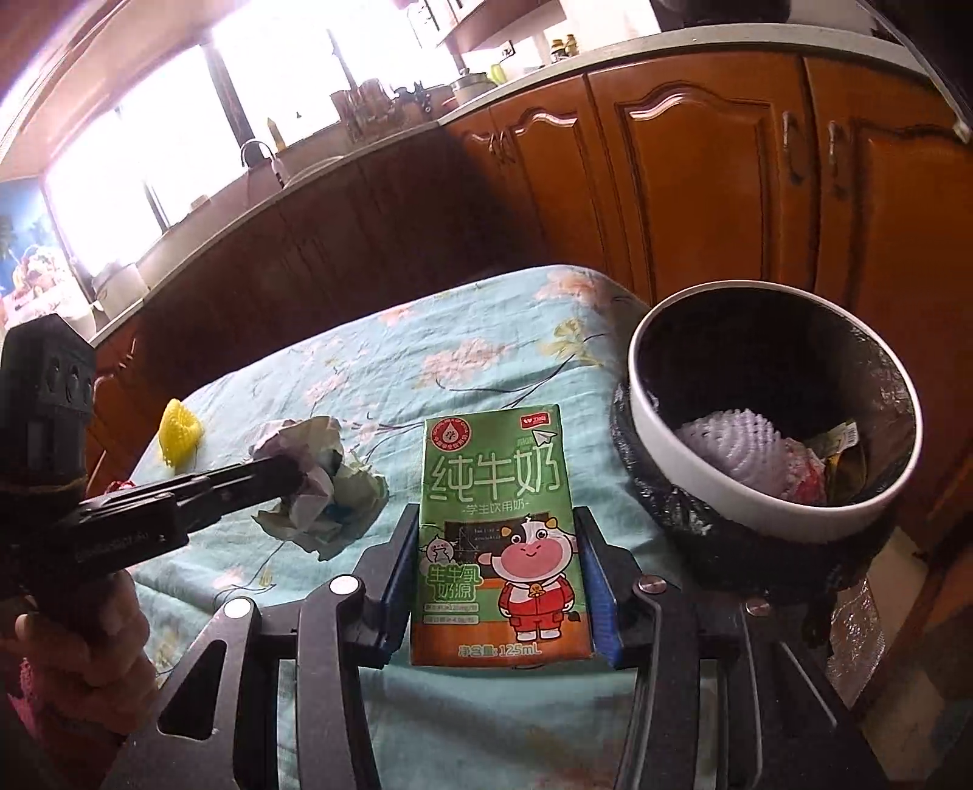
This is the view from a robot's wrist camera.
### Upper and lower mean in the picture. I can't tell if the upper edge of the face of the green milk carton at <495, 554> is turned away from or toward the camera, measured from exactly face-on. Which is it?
away

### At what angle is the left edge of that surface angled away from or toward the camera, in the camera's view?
6 degrees away

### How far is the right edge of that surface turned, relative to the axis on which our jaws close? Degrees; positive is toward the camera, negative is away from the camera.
6

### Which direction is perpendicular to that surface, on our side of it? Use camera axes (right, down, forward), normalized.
[-0.12, -0.61, -0.78]

